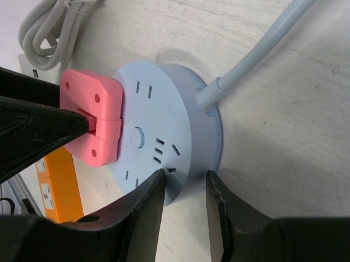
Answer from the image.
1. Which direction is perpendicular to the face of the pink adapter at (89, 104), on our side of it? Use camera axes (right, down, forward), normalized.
(-0.59, 0.14, -0.79)
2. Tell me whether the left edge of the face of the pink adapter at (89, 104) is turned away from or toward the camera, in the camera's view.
Away.
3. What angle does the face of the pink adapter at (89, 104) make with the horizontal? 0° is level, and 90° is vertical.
9°.
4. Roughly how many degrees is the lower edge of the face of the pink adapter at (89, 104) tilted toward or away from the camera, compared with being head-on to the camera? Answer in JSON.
{"direction": "away", "degrees": 7}
